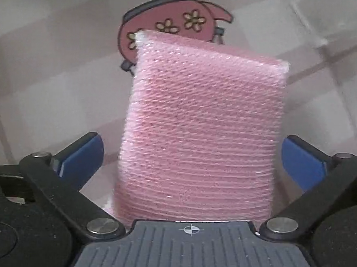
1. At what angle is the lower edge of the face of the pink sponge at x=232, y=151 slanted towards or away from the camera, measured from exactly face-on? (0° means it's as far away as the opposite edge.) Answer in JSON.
{"direction": "away", "degrees": 6}
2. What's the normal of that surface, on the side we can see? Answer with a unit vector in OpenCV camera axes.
(0.04, 0.04, -1.00)
